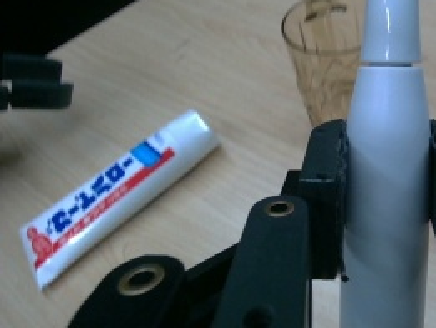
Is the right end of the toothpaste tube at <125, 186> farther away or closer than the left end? Closer.
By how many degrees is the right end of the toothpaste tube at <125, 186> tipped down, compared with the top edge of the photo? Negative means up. -37
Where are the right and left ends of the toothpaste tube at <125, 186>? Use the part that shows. <206, 124> and <16, 269>
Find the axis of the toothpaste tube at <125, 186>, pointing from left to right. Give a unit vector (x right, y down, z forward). (0.76, -0.64, -0.08)
